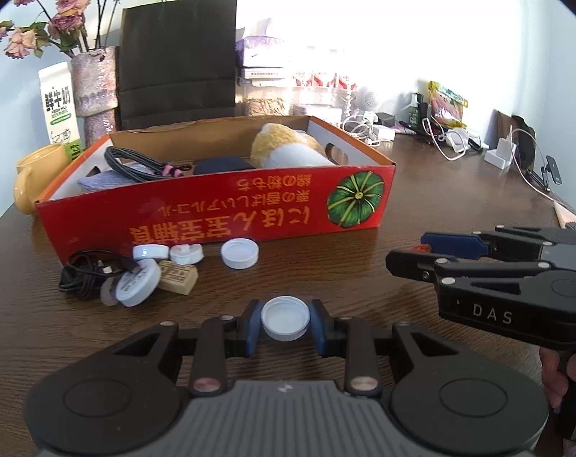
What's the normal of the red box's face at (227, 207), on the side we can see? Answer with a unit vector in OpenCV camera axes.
x=0.28, y=0.59, z=-0.76
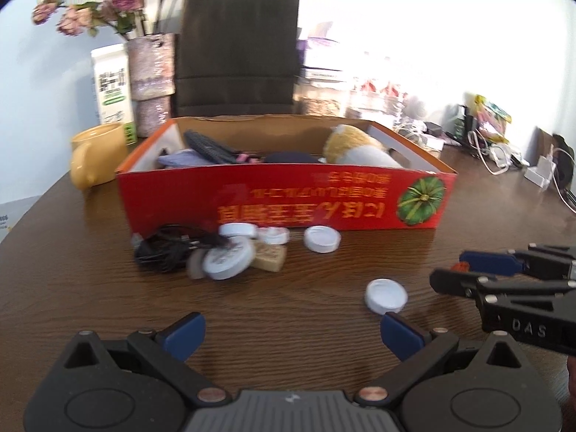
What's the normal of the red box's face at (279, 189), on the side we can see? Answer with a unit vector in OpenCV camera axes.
x=0.16, y=0.57, z=-0.81
